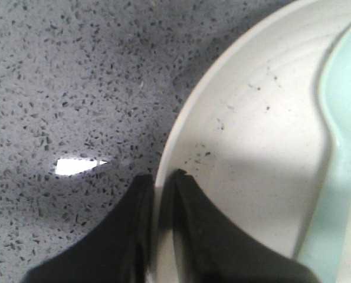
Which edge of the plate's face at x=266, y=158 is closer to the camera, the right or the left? The left edge
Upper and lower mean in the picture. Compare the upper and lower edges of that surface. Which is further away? The lower edge
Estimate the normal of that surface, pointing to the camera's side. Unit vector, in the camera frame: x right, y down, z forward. x=0.09, y=0.17, z=-0.98
